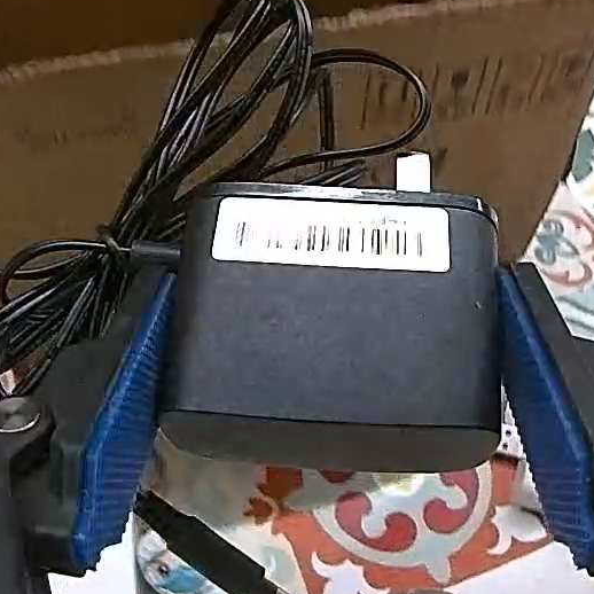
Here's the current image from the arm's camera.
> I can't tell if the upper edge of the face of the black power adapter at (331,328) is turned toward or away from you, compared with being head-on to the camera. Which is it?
away from me
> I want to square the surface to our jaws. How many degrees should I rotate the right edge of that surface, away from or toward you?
turn it toward me by 3 degrees
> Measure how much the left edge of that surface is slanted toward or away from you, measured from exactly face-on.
toward me by 3 degrees
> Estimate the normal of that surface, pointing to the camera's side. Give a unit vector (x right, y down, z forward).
[0.01, -0.26, -0.96]
